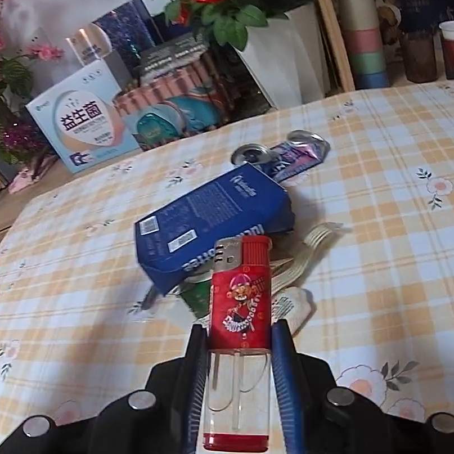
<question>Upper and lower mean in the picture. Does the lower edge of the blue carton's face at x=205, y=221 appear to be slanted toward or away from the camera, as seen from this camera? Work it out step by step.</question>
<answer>Normal (right, down, forward): (-0.42, -0.76, -0.50)
Result: Toward the camera.</answer>
